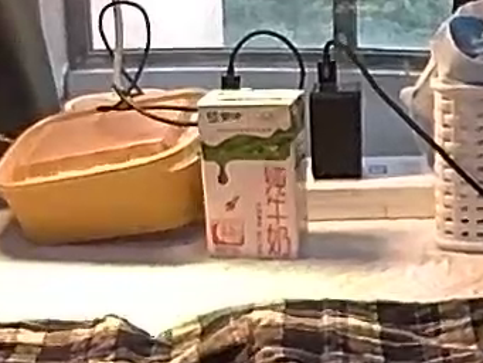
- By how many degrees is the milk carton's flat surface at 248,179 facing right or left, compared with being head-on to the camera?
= left by 16 deg
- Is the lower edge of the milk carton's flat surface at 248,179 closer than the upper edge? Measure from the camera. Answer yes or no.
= no
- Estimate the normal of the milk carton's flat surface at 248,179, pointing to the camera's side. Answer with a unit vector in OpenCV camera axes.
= (-0.27, 0.29, -0.92)
